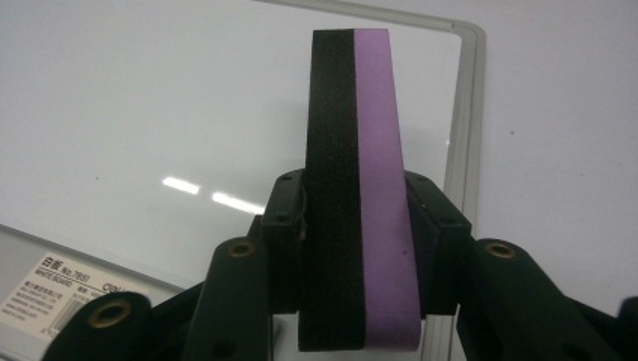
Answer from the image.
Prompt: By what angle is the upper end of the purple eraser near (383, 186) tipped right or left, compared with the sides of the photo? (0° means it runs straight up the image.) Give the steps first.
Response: Ends: upper (370, 28); lower (395, 349)
Result: 5° left

